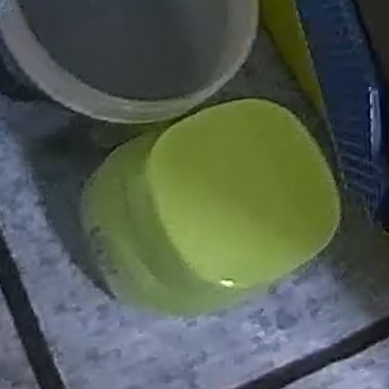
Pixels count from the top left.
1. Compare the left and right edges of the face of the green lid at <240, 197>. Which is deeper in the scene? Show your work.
Normal (right, down, forward): [0.38, -0.19, -0.90]
Result: The right edge
